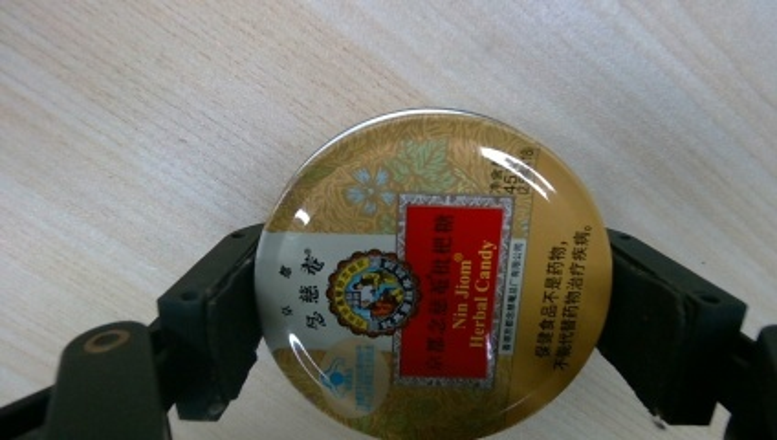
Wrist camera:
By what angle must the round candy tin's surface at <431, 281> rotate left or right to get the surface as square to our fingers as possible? turn it 1° right
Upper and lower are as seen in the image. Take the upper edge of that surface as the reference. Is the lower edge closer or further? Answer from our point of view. further
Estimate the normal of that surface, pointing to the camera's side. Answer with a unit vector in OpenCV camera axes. [0.00, 0.23, -0.97]
